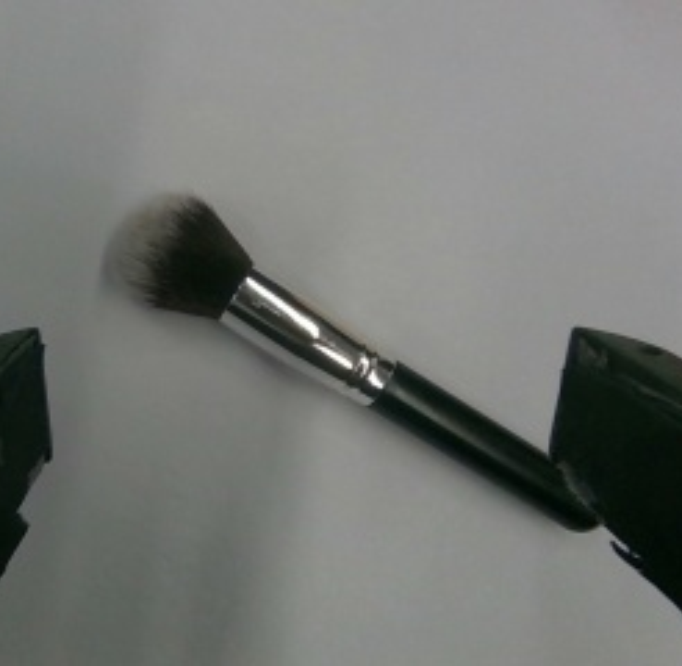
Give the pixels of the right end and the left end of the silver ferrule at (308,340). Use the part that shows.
(382,389) and (236,292)
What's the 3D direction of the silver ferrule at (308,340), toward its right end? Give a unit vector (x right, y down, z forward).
[0.81, 0.55, 0.20]
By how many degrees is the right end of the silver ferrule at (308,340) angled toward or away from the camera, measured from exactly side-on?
9° away from the camera
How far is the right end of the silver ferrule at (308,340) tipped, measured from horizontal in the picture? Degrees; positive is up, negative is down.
-34
